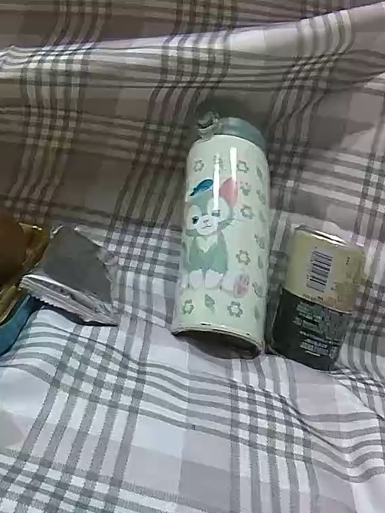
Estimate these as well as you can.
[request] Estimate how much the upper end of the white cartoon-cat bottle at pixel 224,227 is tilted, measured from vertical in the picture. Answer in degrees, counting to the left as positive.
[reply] -2
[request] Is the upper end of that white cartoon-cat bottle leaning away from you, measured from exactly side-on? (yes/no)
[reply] yes
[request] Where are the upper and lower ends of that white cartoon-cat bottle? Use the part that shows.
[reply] 223,112 and 215,343
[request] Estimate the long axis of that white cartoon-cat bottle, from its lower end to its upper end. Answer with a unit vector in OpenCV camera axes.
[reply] (0.10, -0.91, 0.41)
